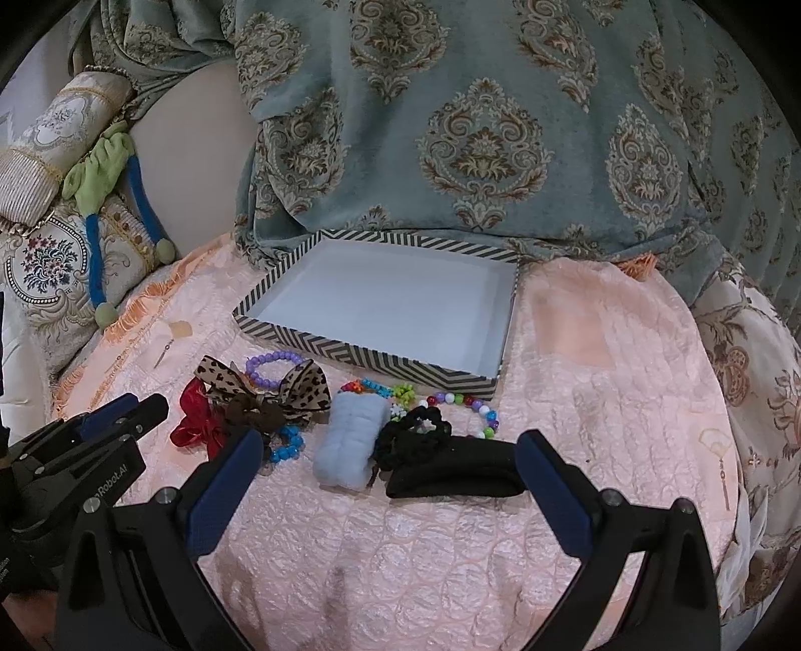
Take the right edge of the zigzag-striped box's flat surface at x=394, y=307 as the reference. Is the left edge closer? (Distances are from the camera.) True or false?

false

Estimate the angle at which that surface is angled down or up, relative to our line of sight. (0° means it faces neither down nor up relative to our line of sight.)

48 degrees up

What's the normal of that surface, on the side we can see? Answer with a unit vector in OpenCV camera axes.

(-0.09, -0.70, -0.71)

